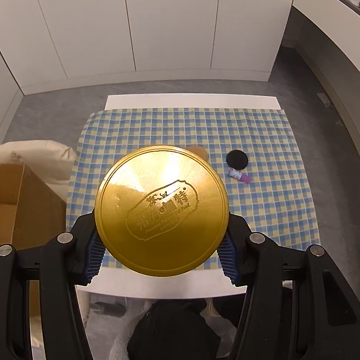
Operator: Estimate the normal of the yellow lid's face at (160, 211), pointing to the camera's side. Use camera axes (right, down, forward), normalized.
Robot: (0.07, -0.18, -0.98)
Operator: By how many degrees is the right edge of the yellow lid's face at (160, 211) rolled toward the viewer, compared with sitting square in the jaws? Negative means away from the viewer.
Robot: 2
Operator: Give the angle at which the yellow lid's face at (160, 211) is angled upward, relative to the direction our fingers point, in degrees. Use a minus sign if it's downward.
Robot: 36
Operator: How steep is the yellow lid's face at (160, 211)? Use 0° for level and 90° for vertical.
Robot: 13°
